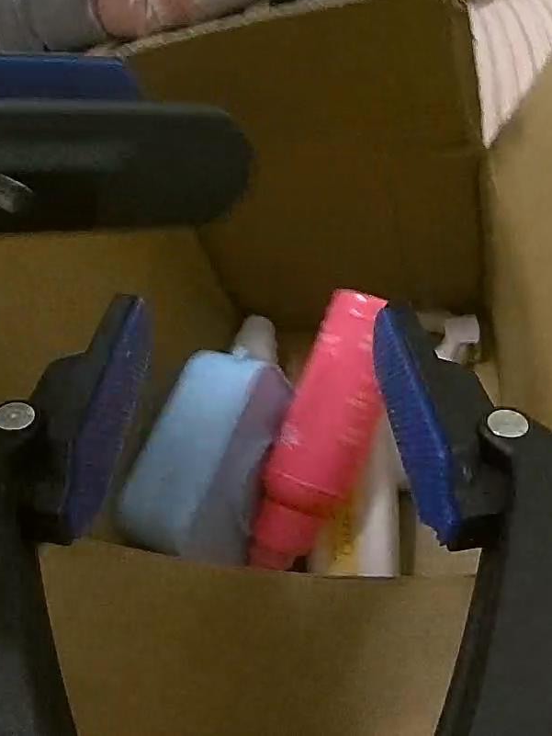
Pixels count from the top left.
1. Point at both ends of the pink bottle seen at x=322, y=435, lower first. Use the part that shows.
x=275, y=572 and x=363, y=294
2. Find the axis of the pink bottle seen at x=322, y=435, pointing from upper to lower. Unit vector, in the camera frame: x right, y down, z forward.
[-0.28, 0.96, 0.06]
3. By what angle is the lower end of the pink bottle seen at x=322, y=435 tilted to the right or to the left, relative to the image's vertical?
Left by 18°
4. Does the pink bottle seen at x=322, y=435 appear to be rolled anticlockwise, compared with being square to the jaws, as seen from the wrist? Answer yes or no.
No
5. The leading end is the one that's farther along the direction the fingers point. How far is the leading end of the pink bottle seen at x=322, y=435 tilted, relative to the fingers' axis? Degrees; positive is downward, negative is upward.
-59
